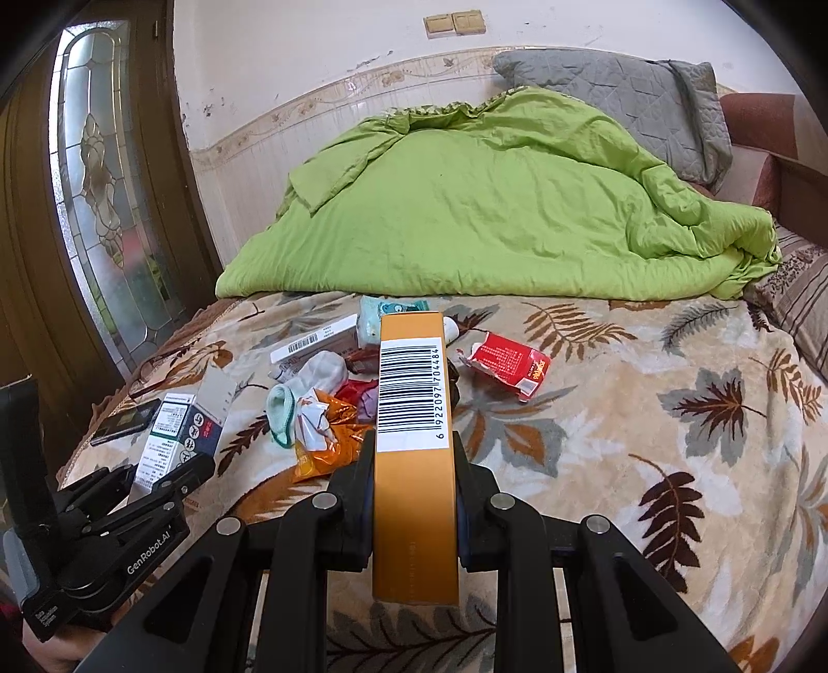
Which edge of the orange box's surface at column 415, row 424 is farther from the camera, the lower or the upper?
upper

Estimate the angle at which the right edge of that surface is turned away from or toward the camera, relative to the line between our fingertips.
toward by 5°

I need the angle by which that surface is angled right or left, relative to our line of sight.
left by 4°

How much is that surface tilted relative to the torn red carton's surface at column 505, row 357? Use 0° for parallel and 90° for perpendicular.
19°

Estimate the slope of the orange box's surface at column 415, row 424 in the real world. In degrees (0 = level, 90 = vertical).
23°

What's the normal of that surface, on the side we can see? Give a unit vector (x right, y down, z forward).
[-0.07, -0.61, -0.79]

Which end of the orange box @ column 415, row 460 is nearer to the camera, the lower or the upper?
lower

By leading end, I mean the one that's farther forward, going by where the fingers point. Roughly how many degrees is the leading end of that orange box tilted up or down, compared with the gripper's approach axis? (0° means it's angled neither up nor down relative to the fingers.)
up by 43°

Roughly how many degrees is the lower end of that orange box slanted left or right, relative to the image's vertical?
right by 1°

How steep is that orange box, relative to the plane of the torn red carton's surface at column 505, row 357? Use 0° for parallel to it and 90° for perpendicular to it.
5°

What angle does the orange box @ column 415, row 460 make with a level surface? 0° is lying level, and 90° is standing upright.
24°

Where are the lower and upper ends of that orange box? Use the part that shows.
column 417, row 606 and column 412, row 311

